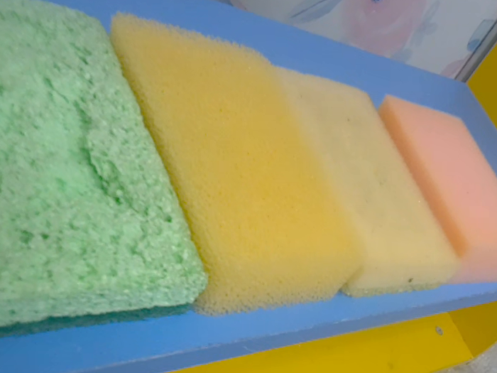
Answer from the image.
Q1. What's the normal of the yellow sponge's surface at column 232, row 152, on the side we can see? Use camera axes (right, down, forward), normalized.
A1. x=0.39, y=-0.69, z=-0.61

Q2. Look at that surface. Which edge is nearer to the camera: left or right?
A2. Left

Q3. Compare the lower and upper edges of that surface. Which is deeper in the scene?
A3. Upper

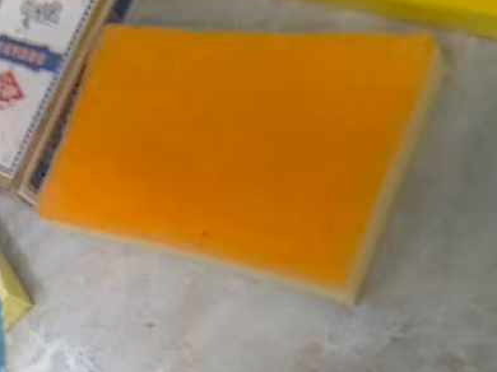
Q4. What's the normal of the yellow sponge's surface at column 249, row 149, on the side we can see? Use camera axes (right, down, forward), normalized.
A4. x=-0.38, y=-0.36, z=-0.85

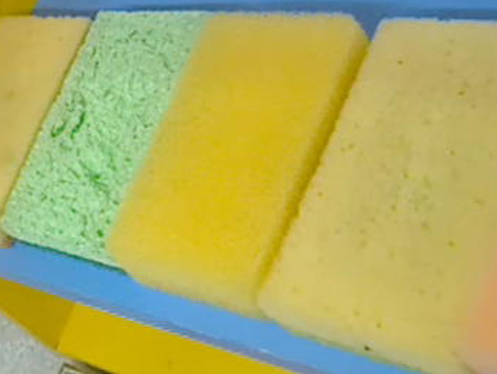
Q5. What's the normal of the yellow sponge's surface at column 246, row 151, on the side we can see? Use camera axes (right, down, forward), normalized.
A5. x=-0.43, y=-0.46, z=-0.78

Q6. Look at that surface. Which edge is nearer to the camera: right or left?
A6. Right

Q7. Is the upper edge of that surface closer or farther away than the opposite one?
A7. Farther away

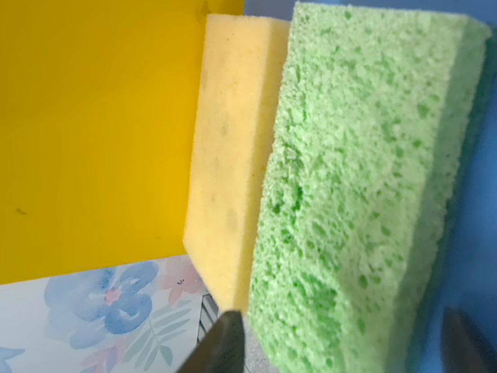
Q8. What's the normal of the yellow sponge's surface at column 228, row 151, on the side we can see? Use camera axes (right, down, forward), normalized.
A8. x=-0.90, y=0.05, z=-0.44

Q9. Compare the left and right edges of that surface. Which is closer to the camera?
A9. Right

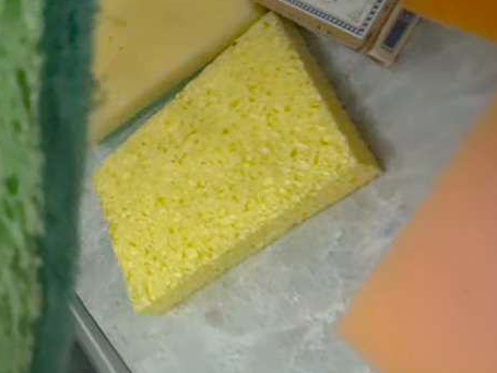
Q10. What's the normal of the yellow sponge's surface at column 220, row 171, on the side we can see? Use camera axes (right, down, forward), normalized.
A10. x=-0.59, y=-0.16, z=-0.79

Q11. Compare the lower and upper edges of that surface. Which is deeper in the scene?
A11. Upper

